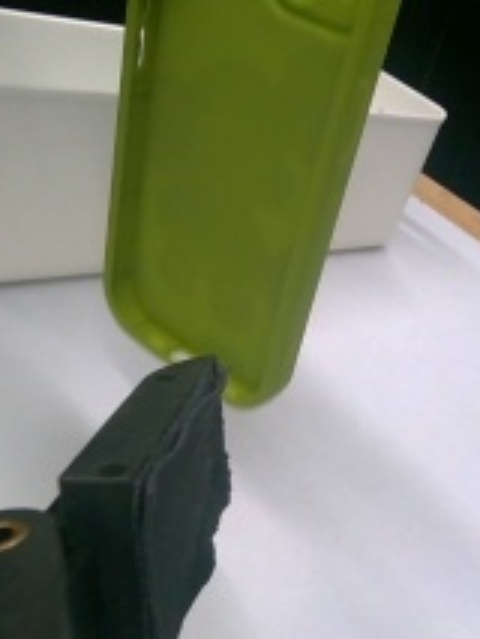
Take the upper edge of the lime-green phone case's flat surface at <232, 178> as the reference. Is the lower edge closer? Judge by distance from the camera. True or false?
false
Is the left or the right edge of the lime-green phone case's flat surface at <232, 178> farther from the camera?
left
